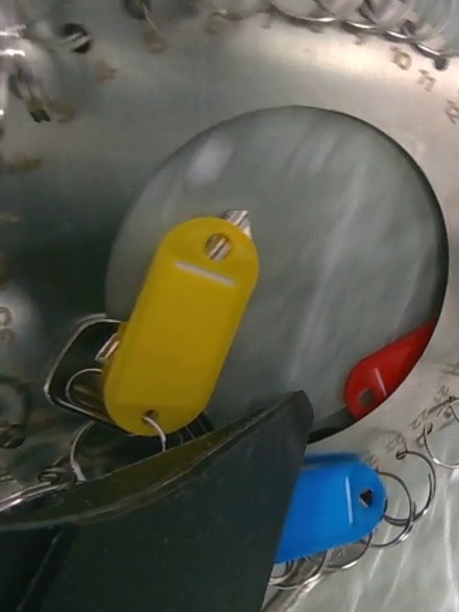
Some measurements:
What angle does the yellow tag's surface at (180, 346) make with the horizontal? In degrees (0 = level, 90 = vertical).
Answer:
3 deg
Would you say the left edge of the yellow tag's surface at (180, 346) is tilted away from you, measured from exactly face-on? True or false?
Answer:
false
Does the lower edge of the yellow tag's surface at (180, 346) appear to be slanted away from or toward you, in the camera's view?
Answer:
away
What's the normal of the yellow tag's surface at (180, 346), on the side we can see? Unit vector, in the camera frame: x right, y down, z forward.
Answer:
(0.30, 0.31, -0.90)
